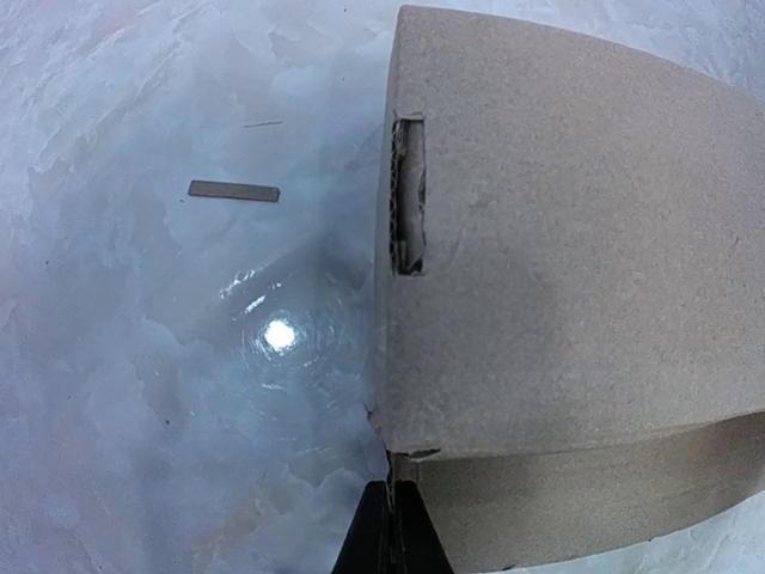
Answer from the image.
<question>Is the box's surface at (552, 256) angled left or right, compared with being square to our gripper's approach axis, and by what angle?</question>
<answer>0°</answer>
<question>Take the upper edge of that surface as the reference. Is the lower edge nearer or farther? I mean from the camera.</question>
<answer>nearer</answer>
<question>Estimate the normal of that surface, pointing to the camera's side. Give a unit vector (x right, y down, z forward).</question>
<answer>x=-0.01, y=-0.16, z=-0.99</answer>
